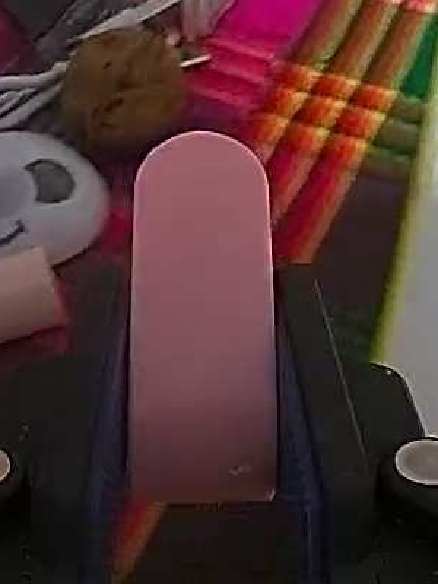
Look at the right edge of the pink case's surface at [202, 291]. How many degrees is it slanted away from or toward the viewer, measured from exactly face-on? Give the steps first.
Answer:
Normal (right, down, forward): [-0.06, -0.39, -0.92]
Result: 5° toward
